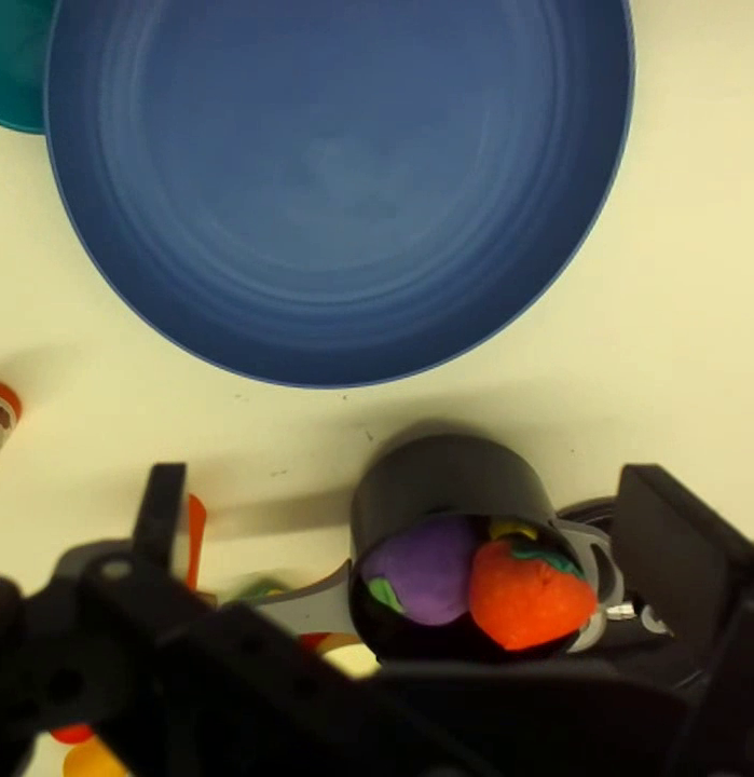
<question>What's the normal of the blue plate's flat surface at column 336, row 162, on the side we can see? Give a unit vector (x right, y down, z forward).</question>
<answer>x=0.07, y=0.44, z=-0.89</answer>
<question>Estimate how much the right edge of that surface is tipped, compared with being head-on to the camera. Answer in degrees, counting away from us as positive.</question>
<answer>2</answer>
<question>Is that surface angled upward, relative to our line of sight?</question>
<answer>no</answer>
